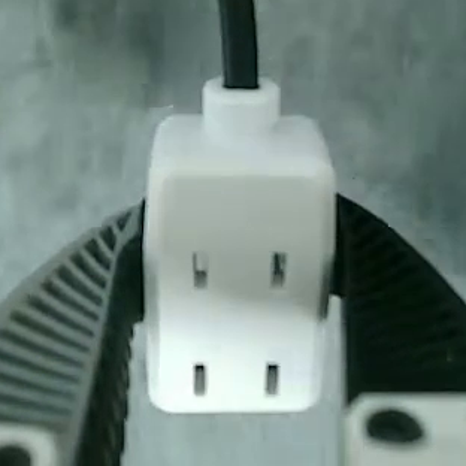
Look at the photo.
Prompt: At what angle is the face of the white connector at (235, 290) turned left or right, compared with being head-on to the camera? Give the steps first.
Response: Normal (right, down, forward): x=-0.02, y=0.46, z=-0.89
Result: 1° left

